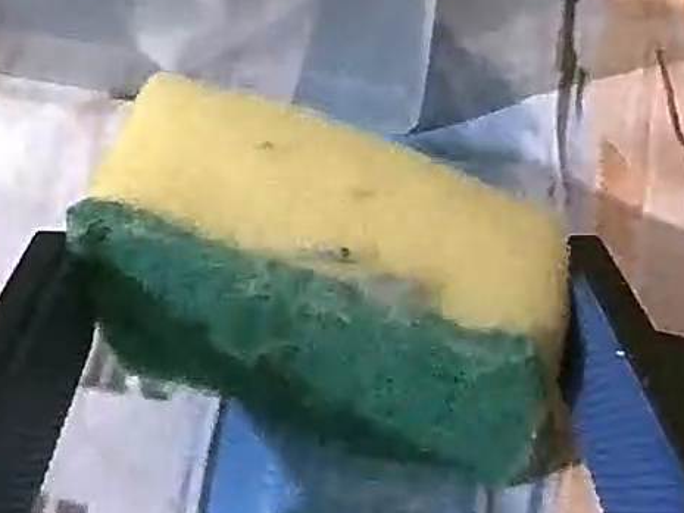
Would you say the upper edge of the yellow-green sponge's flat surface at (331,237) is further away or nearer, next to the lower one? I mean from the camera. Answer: further away
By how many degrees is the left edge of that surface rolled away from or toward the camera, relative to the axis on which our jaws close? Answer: 4° toward
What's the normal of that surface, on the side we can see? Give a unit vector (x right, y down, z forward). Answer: x=0.09, y=-0.49, z=-0.86
